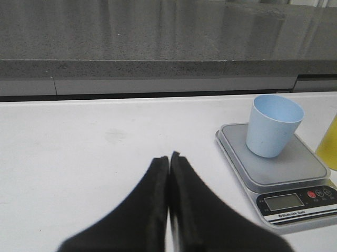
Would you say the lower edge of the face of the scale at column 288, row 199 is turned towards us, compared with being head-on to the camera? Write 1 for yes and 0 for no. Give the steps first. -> Normal (right, down, forward): (0.10, -0.71, -0.69)
Result: 1
